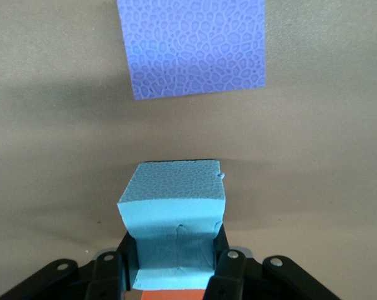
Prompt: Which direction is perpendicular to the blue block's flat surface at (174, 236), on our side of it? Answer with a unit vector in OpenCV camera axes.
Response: [-0.05, 0.29, -0.96]

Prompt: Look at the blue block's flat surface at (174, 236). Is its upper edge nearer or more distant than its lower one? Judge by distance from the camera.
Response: nearer

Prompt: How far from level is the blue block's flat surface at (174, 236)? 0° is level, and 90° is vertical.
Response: 3 degrees

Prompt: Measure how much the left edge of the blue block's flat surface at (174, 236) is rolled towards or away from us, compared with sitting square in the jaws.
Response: away by 2 degrees

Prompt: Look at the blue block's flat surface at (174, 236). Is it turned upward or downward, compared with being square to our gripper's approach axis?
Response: down

